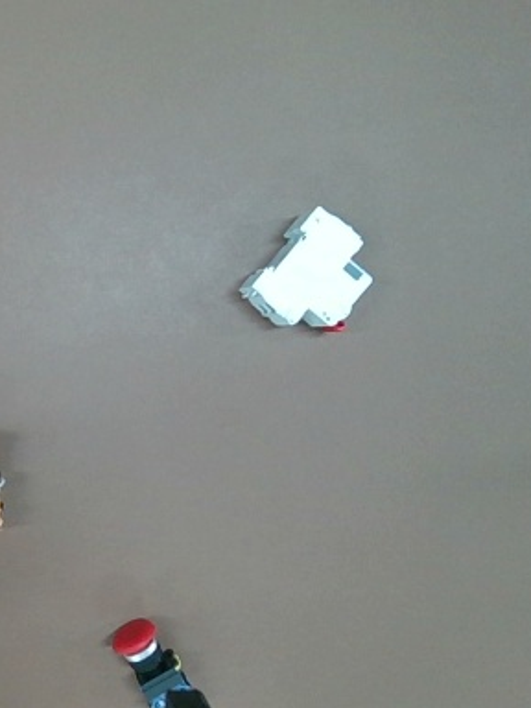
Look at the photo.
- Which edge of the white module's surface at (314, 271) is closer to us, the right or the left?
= the left edge
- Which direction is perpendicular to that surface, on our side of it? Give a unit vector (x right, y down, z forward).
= [0.30, 0.01, -0.95]
